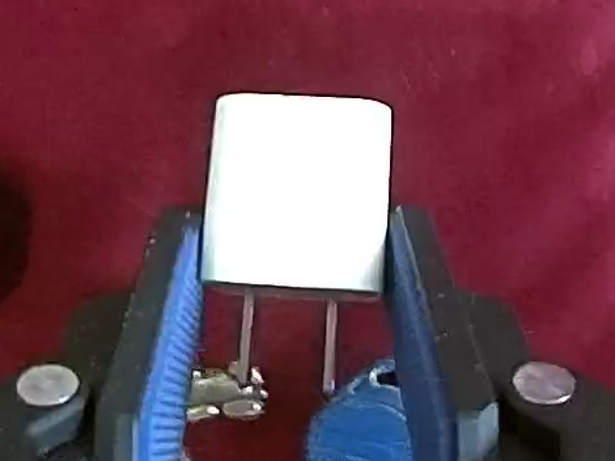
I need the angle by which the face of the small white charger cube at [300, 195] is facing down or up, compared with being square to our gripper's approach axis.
38 degrees up
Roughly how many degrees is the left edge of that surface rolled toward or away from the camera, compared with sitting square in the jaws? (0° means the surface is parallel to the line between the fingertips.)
6 degrees away from the camera
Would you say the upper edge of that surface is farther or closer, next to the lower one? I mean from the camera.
Farther
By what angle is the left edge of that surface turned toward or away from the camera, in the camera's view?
6 degrees away from the camera
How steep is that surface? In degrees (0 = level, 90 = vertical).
5 degrees
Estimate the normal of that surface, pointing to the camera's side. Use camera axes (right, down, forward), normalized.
[-0.09, -0.14, -0.99]
